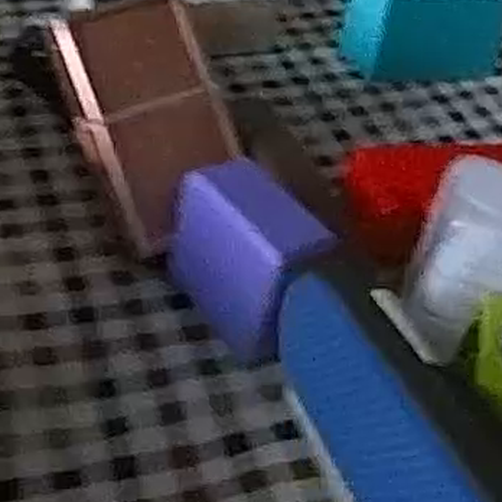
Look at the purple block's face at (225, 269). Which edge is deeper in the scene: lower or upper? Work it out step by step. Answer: Normal (right, down, forward): (-0.76, 0.30, -0.58)
Result: lower
